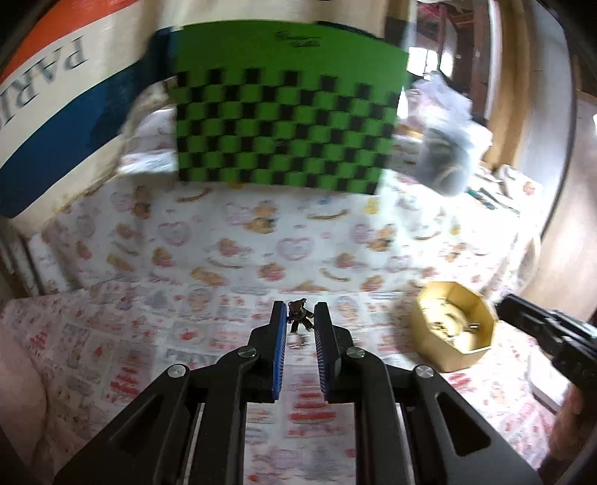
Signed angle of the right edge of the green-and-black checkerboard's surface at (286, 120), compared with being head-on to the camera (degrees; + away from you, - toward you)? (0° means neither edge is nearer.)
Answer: 2
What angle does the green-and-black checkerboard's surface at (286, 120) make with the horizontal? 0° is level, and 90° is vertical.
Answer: 87 degrees.
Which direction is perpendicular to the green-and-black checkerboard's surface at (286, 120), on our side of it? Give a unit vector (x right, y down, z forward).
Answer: [0.08, 0.62, -0.78]
